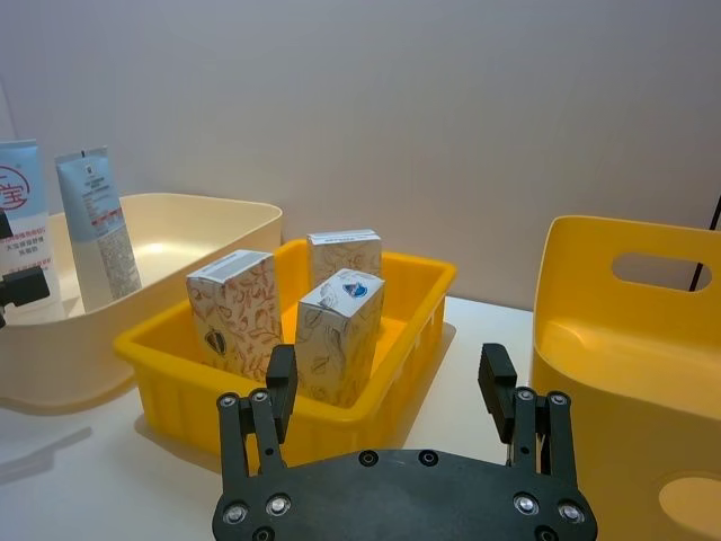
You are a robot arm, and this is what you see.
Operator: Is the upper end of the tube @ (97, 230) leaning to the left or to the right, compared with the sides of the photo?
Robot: To the left.
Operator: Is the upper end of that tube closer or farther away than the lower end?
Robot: Closer.
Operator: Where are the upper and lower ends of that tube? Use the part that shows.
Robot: (79, 148) and (114, 306)
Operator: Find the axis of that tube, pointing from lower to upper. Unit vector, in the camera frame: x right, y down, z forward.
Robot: (0.01, -0.92, -0.38)
